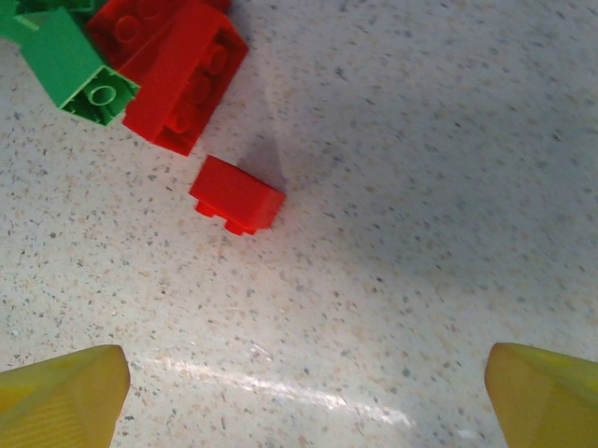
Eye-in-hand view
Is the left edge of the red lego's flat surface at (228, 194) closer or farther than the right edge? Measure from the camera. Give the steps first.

Normal (right, down, forward): x=-0.17, y=-0.03, z=-0.99
Result: Farther.

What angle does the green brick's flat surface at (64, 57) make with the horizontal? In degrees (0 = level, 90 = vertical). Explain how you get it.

Normal (right, down, forward): x=-0.21, y=-0.02, z=-0.98
Up: x=-0.21, y=-0.02, z=-0.98
Result: 0°.

